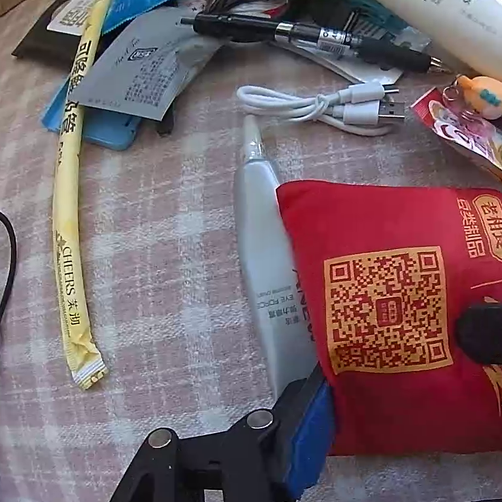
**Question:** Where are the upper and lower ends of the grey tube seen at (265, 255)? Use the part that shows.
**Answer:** (249, 116) and (299, 392)

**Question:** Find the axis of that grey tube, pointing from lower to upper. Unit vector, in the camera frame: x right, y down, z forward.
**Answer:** [-0.16, -0.94, 0.32]

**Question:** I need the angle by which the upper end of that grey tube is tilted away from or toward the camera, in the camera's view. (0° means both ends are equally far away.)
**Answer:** 20 degrees away from the camera

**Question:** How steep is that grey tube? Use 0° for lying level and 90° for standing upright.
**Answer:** 1 degree

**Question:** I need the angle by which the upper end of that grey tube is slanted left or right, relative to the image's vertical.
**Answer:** 10 degrees left

